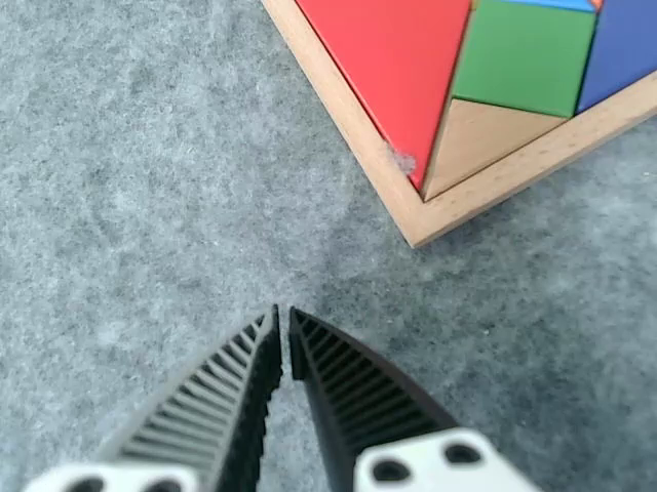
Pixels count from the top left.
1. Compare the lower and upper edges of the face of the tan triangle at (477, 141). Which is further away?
Upper
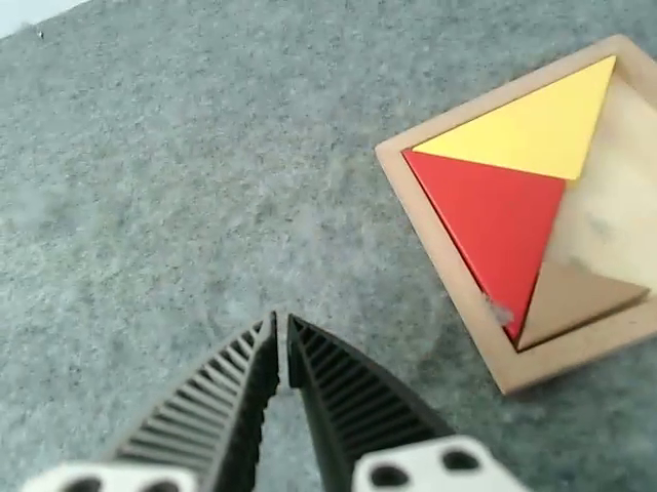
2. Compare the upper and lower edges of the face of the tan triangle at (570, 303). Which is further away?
Upper
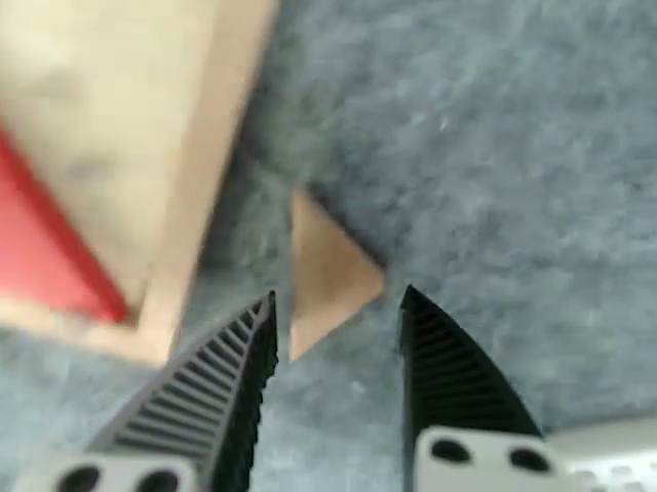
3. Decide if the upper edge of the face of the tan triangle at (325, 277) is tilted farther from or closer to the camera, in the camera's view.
Closer
